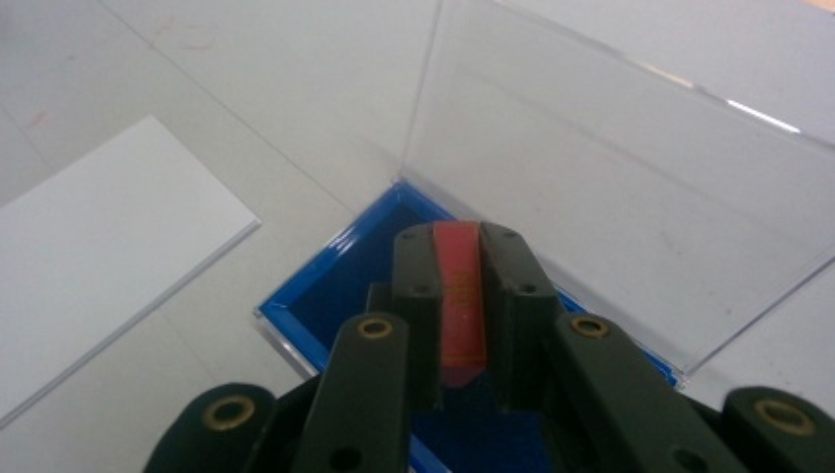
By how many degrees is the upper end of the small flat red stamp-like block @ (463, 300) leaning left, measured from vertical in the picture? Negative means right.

5

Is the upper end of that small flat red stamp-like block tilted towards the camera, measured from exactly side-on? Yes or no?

No.

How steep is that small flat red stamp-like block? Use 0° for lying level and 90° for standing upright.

0 deg.

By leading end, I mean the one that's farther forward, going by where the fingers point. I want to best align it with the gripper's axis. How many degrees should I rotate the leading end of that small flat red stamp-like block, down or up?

Turn it 42 deg down.

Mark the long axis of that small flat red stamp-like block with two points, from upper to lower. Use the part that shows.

(456, 220) and (471, 384)

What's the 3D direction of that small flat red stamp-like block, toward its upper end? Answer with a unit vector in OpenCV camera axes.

[-0.03, -0.86, 0.51]

